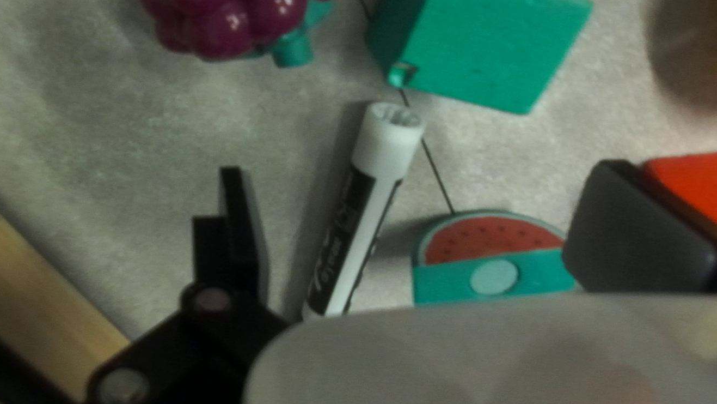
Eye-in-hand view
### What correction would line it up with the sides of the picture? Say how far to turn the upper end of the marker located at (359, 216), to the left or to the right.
turn it to the left by 21°

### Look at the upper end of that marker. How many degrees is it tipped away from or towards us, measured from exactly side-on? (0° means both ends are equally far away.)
towards us by 35°

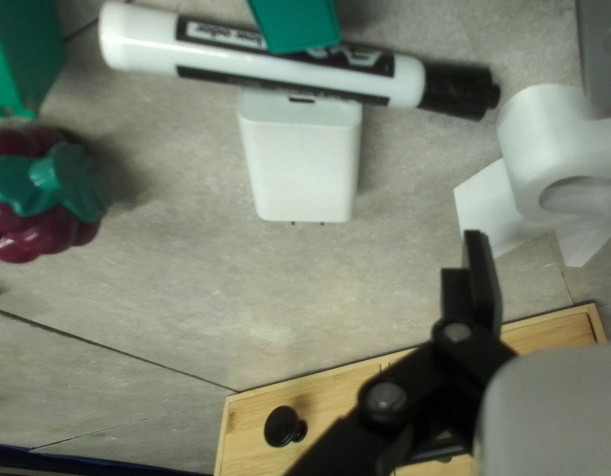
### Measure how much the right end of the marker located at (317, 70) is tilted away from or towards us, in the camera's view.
away from us by 2°

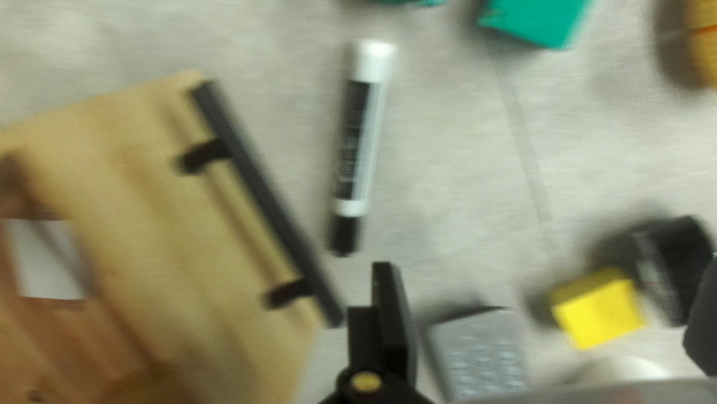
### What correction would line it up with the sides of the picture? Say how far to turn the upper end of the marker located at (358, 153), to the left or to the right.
turn it to the left by 8°

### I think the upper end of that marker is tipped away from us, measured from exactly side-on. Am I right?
no

